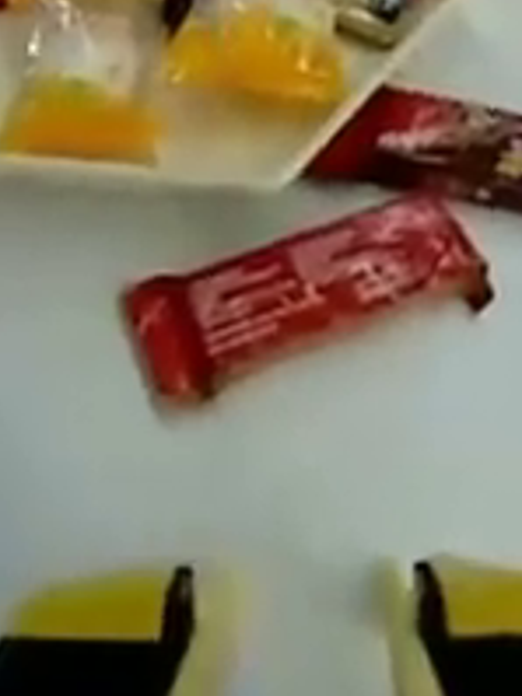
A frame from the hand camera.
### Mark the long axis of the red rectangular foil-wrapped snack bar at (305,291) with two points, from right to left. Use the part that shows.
(470,223) and (139,358)

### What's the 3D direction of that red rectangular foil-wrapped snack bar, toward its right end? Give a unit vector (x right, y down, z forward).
(0.92, -0.38, 0.05)

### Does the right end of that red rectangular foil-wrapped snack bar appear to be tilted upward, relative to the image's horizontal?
yes

